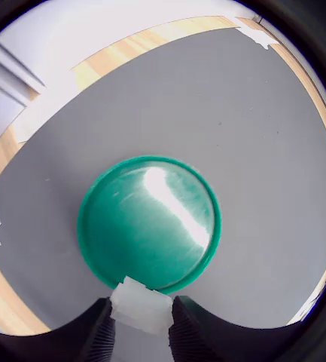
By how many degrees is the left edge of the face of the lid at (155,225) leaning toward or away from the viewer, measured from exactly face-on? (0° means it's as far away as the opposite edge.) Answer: Toward by 2°
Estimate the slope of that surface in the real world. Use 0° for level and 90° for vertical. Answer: 0°
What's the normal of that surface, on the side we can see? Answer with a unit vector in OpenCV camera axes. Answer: x=0.07, y=-0.05, z=-1.00
